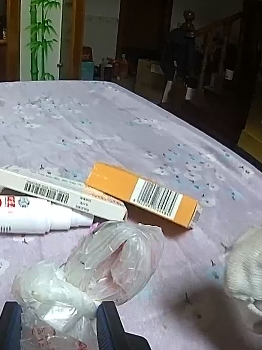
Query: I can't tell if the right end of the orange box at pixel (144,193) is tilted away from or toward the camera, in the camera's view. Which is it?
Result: Toward.
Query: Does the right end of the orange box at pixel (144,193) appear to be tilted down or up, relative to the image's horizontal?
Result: Down.
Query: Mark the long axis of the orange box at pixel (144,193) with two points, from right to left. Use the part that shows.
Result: (197,218) and (90,169)
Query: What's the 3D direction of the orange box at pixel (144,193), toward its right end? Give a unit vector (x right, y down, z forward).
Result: [0.86, 0.36, -0.36]
